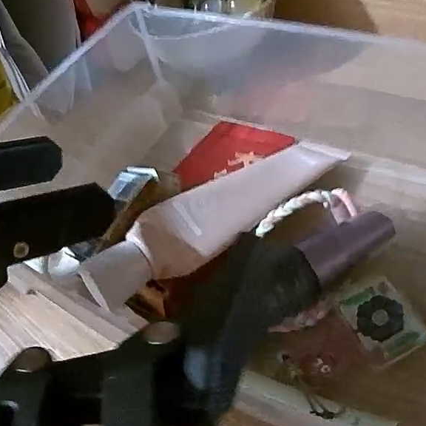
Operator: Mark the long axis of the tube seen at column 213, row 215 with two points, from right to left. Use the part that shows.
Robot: column 339, row 138 and column 89, row 291
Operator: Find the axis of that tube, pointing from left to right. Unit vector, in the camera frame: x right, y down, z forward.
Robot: x=0.74, y=-0.45, z=0.49
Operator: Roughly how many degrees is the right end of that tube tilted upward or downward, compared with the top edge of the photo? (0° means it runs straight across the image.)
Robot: 31 degrees up
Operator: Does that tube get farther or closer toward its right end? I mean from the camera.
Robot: Farther
